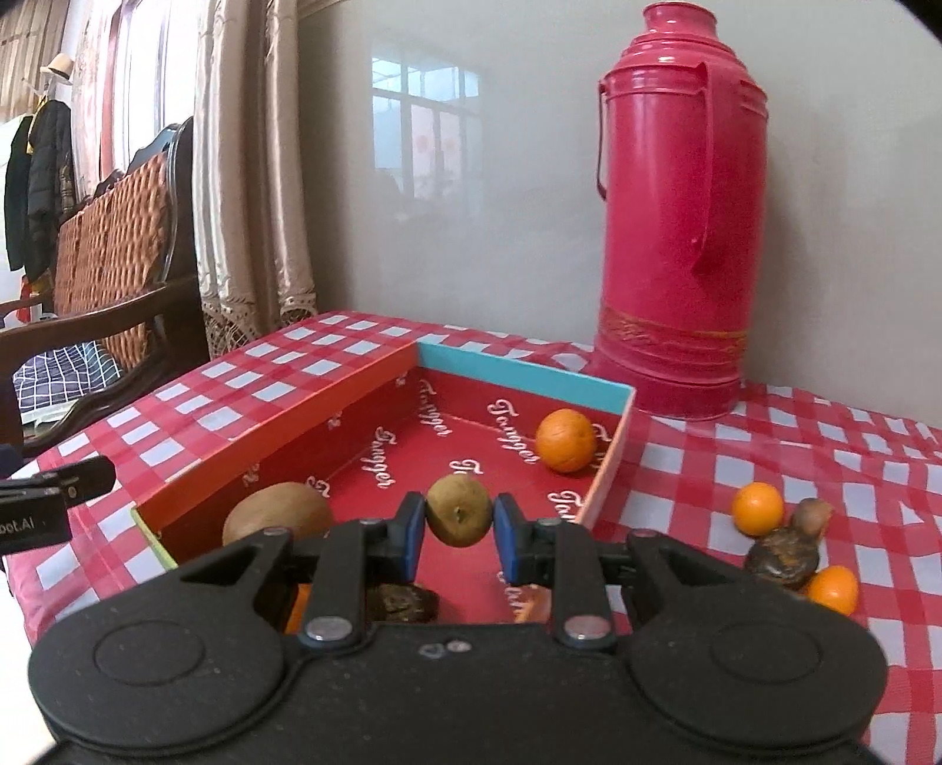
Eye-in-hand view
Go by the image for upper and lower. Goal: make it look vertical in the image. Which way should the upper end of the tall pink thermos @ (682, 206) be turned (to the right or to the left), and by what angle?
turn it 1 degree to the left

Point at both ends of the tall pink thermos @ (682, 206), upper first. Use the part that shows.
(668, 1) and (660, 415)

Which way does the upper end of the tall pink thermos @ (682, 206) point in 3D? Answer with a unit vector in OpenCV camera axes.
[-0.05, -0.89, -0.44]

